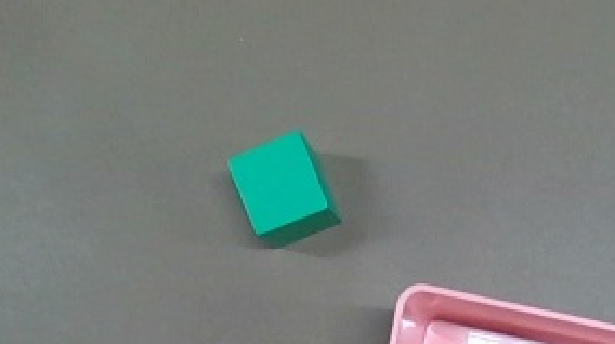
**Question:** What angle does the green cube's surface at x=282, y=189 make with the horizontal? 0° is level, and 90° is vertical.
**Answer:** 4°

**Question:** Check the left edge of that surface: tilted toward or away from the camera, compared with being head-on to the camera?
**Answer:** Away

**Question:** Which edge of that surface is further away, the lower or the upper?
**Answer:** Upper

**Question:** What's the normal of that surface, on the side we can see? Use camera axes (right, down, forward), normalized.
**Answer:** [-0.26, -0.18, -0.95]

